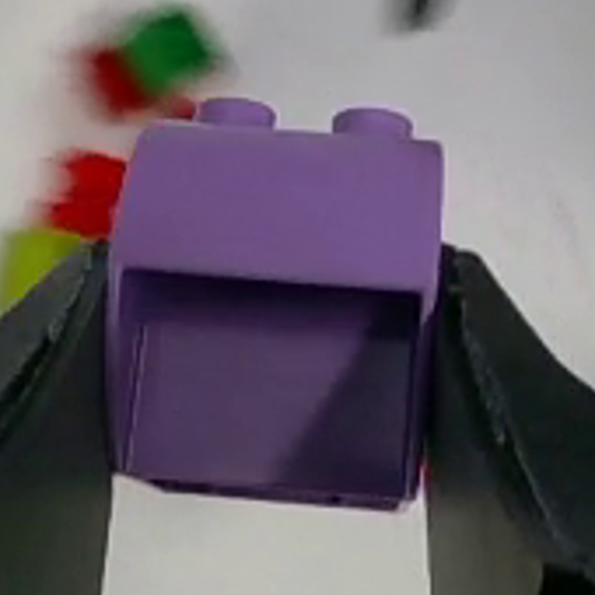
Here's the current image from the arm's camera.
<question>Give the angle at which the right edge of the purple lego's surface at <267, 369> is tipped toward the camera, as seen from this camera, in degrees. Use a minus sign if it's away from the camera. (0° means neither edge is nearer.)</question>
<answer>7</answer>
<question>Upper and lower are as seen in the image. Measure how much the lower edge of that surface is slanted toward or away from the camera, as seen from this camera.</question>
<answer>away from the camera by 4 degrees</answer>
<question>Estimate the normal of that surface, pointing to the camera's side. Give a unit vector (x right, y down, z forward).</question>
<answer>[-0.09, 0.01, -1.00]</answer>
